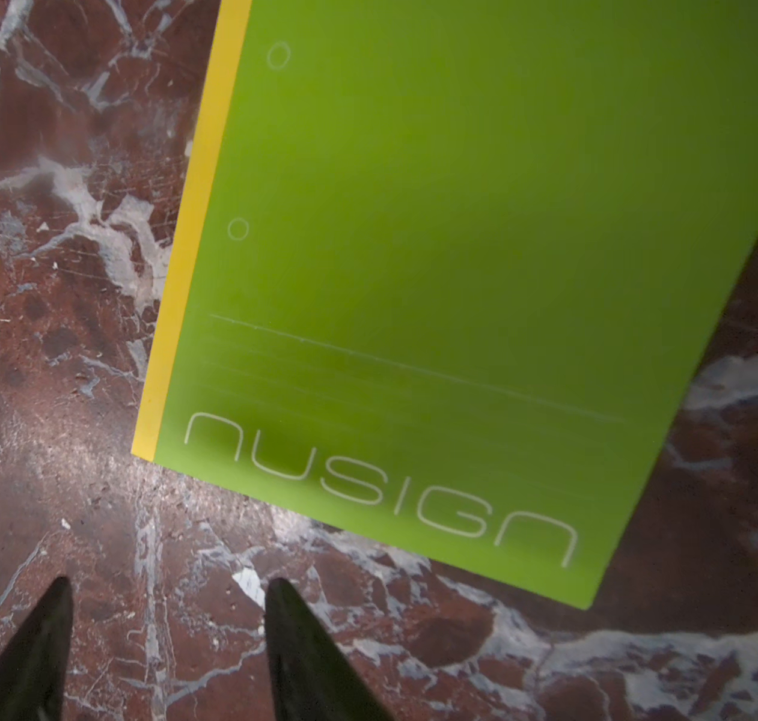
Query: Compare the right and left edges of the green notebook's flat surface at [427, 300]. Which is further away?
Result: the right edge
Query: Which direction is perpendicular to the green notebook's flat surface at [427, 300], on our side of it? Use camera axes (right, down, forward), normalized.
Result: [0.26, 0.13, -0.96]
